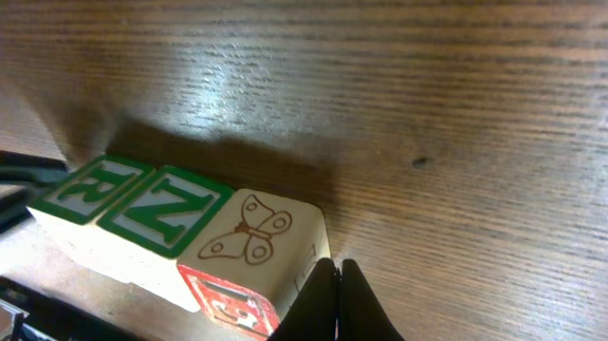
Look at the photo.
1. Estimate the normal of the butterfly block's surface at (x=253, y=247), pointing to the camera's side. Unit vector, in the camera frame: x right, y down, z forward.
(-0.12, -0.72, -0.68)
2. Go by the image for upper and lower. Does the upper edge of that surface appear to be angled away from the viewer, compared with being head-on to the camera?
Yes.
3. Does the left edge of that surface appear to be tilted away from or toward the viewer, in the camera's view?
Away.
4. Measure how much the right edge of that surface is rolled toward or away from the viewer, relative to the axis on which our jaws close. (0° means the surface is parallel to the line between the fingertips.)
3 degrees toward.
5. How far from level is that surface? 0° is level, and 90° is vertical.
87 degrees.
